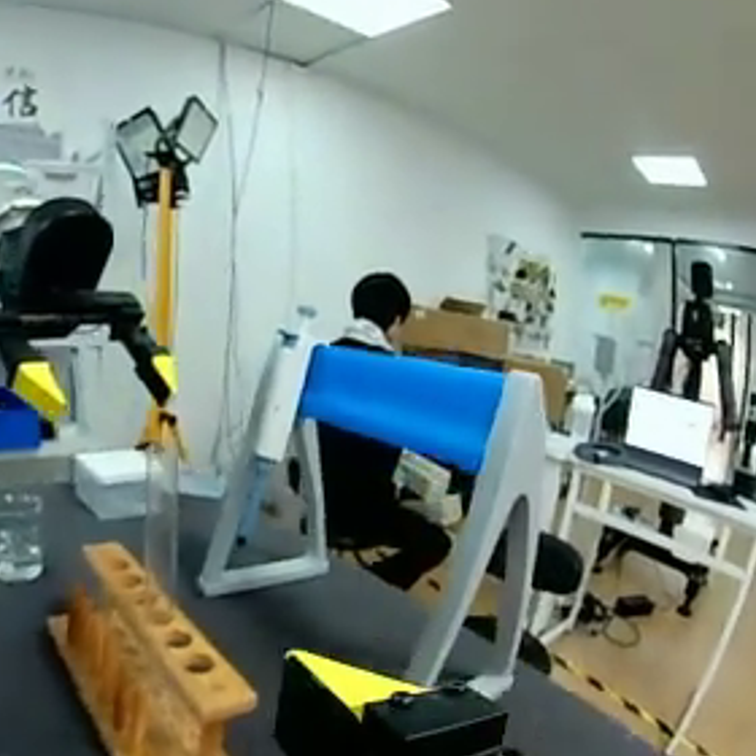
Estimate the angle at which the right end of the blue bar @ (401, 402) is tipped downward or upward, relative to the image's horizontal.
Down by 12°
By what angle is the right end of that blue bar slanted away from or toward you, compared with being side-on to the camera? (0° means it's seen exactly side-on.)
Toward by 43°
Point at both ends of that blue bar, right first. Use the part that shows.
(496, 424) and (303, 382)
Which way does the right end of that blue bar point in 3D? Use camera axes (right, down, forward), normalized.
(0.71, 0.11, -0.69)
